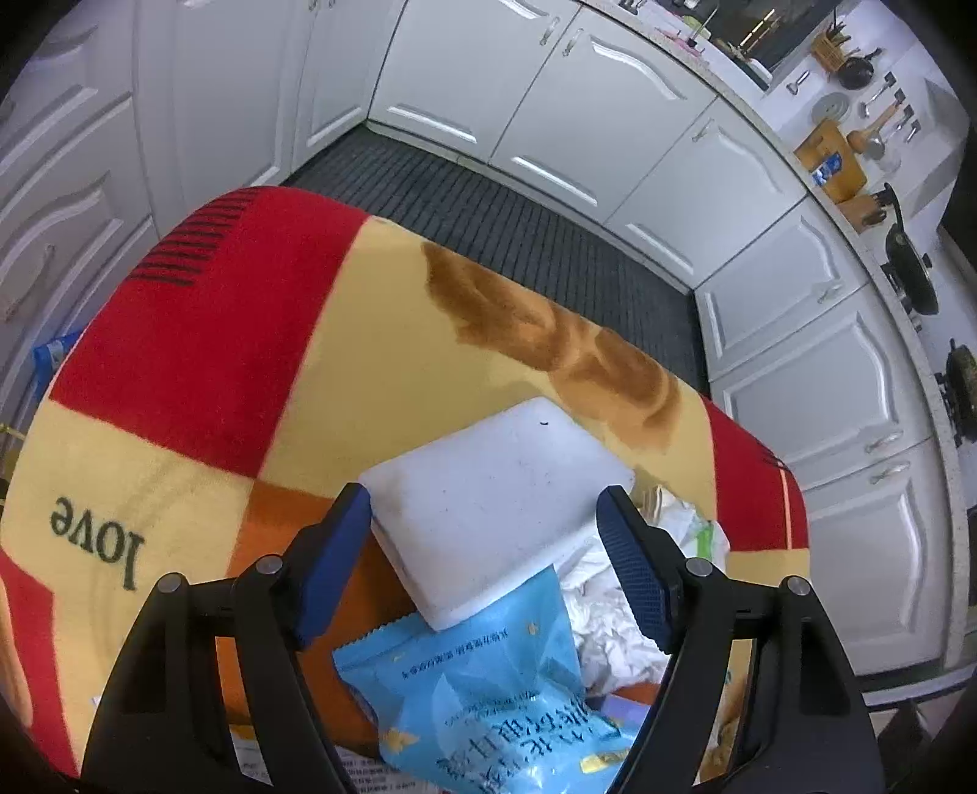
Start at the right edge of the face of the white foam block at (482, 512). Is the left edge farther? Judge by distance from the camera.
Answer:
nope
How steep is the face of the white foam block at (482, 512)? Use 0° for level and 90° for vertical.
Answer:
22 degrees
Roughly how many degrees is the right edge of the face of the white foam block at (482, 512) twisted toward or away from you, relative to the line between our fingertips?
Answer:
8 degrees away
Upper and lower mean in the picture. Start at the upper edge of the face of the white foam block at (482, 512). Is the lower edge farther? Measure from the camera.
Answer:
nope
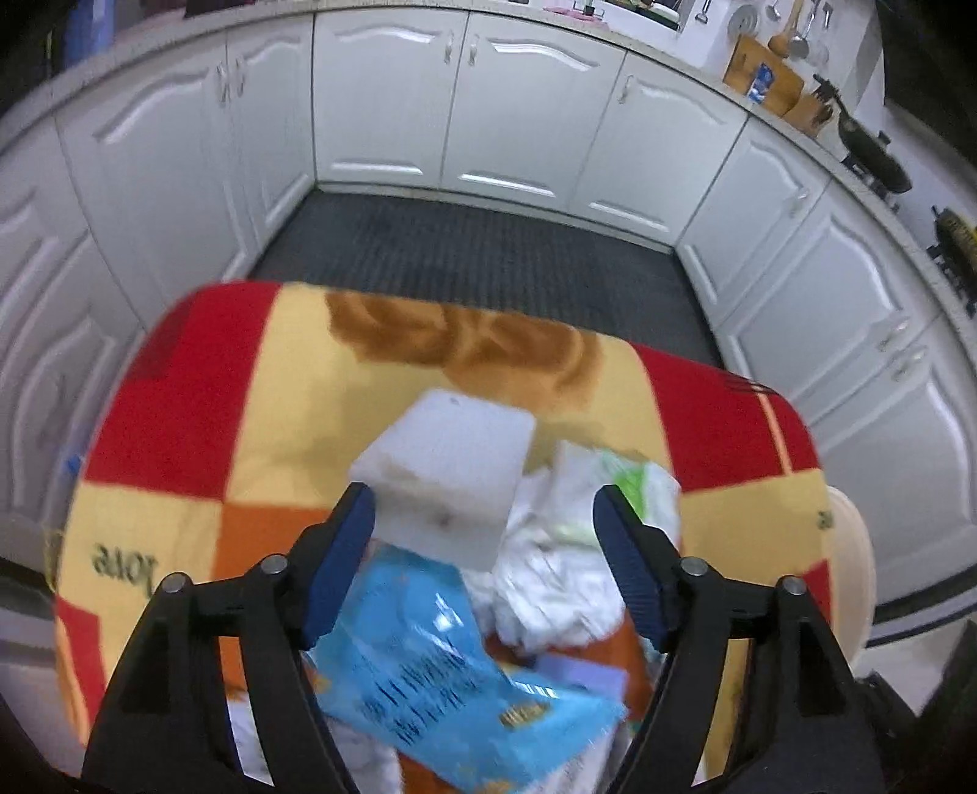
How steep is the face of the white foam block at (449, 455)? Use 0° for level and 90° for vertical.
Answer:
30 degrees
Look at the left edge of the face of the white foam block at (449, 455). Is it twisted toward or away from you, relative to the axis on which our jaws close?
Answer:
toward
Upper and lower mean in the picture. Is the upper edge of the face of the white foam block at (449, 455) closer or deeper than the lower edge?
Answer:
deeper
